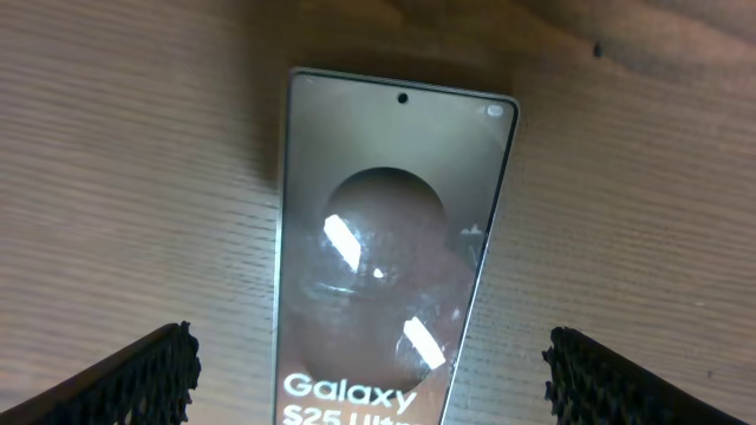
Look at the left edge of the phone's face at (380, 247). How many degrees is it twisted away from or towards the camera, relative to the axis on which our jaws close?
0°
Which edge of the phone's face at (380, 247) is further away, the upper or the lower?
lower
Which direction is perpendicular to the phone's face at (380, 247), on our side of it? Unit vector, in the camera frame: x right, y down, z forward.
[-0.01, 0.34, -0.94]
